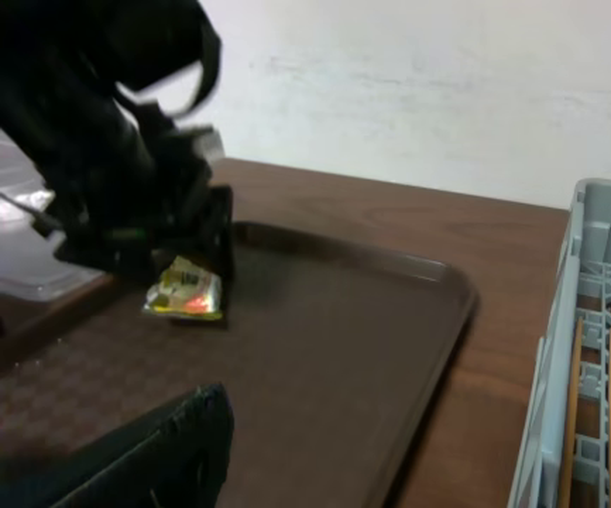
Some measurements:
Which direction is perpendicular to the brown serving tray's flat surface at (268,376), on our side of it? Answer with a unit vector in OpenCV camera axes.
x=-0.09, y=-0.86, z=-0.50
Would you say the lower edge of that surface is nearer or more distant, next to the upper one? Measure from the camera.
nearer
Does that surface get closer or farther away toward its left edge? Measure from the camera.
farther away
